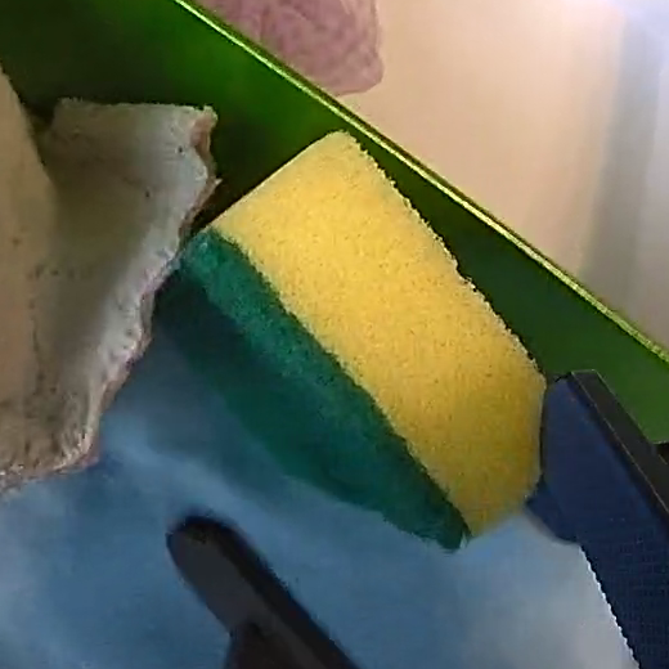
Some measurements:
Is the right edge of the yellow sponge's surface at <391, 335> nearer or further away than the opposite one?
Further away

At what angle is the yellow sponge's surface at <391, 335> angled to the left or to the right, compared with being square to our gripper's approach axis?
4° right

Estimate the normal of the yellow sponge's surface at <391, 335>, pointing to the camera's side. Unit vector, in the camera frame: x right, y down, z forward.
(0.16, -0.01, -0.99)

